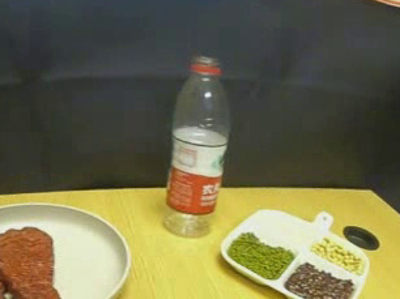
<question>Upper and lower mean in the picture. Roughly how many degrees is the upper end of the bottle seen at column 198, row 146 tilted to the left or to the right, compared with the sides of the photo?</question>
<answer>Right by 6 deg.</answer>
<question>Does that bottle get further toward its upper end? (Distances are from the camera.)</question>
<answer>No.</answer>
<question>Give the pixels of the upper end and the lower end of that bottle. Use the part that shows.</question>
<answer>column 204, row 56 and column 185, row 236</answer>
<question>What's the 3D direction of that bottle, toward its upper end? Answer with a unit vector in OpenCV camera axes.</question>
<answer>[0.13, -0.98, -0.17]</answer>
